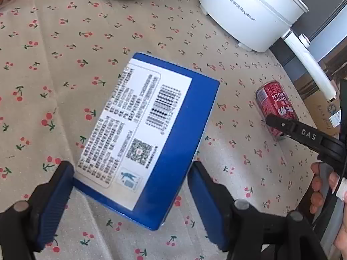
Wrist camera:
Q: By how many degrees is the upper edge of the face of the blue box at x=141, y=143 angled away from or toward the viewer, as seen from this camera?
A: away by 14°
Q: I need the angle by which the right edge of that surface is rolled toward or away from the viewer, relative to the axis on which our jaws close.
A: toward by 10°
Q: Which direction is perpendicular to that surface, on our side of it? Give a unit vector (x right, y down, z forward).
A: x=0.04, y=-0.30, z=-0.95
